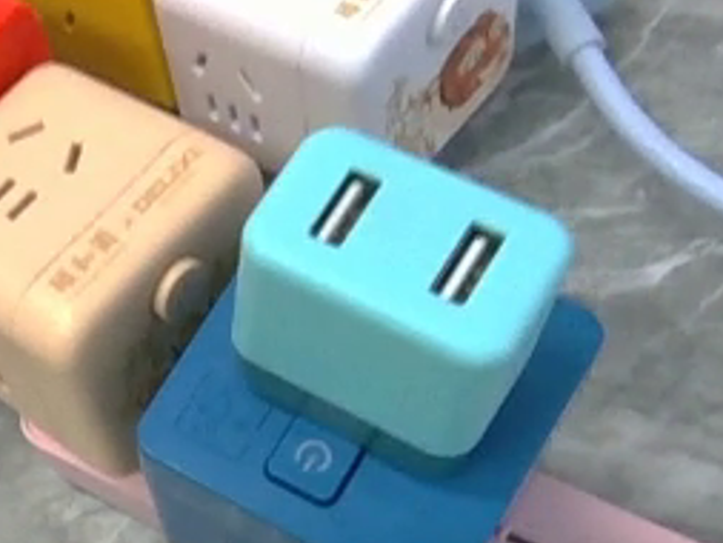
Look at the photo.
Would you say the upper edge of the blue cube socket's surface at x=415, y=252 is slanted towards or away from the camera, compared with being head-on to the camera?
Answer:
Away
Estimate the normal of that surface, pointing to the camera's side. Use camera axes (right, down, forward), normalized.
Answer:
(0.07, -0.47, -0.88)
